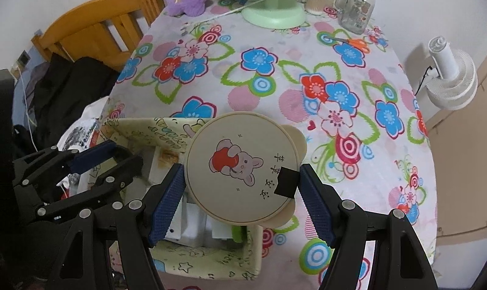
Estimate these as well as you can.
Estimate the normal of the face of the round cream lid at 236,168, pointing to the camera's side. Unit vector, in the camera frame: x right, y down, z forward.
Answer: (-0.01, -0.20, -0.98)
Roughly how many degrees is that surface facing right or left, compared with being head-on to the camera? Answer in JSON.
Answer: {"direction": "left", "degrees": 3}
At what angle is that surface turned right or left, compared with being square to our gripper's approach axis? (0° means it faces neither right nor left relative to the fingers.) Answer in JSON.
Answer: {"direction": "left", "degrees": 2}
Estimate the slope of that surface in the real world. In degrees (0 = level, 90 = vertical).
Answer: 9°
